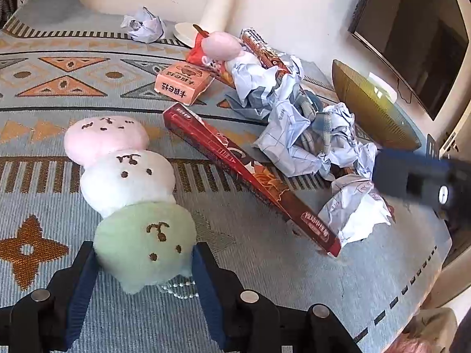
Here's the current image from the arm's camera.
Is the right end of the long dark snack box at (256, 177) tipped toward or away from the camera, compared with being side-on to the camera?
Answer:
Toward the camera.
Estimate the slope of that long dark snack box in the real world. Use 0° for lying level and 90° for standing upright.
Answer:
6°.
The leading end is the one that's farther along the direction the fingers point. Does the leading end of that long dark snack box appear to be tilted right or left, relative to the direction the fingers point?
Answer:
Left.
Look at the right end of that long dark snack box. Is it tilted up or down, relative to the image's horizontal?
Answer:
Down.
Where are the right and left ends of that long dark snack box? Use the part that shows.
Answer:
(339, 252) and (165, 110)
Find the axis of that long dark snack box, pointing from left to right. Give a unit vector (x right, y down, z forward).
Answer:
x=0.76, y=0.60, z=-0.24
